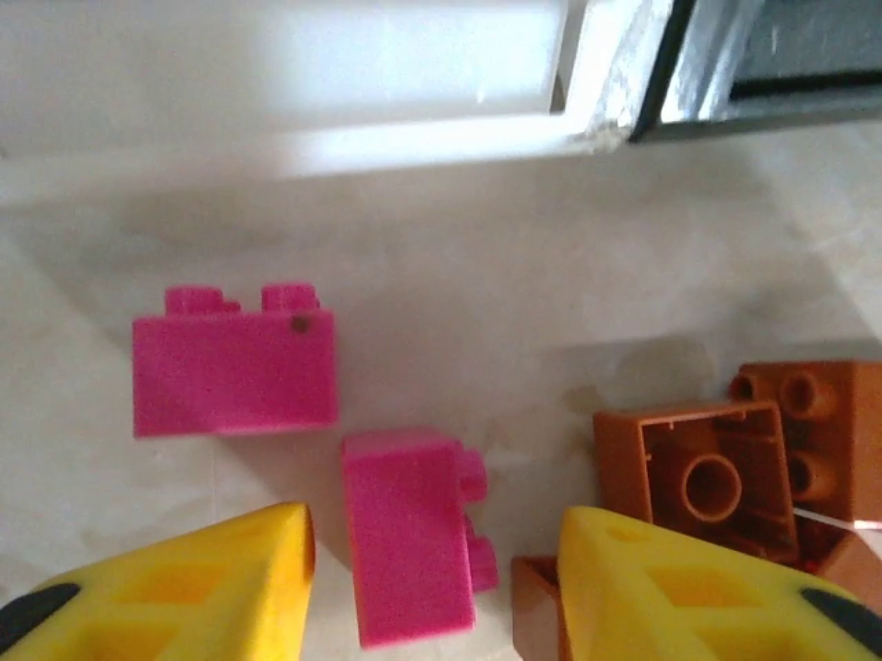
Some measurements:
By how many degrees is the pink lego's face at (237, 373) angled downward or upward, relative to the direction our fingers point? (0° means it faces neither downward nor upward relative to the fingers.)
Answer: 31 degrees upward
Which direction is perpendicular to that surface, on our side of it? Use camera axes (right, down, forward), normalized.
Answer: (0.15, -0.09, -0.98)
